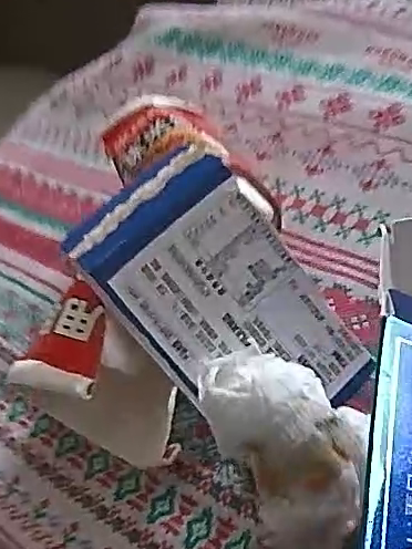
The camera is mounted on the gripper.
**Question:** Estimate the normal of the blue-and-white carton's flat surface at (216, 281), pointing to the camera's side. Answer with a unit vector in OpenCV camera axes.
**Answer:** (0.24, -0.11, -0.97)

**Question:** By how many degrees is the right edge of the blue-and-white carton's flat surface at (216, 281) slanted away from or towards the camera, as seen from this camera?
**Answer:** 15 degrees away

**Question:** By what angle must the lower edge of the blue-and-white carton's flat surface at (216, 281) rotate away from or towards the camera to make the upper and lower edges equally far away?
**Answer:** turn it 6 degrees away from the camera

